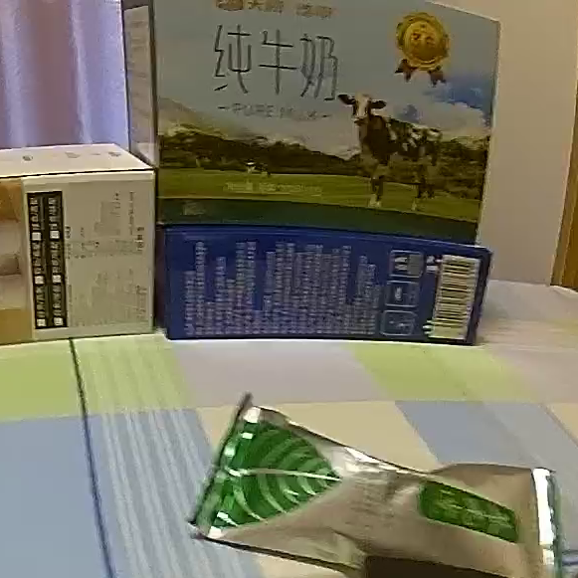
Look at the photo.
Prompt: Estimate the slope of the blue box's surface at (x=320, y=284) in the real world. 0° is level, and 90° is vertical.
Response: 89°.

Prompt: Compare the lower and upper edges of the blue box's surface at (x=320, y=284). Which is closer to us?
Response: Upper.

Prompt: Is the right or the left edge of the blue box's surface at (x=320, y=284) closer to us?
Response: Left.

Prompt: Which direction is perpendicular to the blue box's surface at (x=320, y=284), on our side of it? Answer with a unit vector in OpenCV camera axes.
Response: x=0.33, y=0.31, z=-0.89

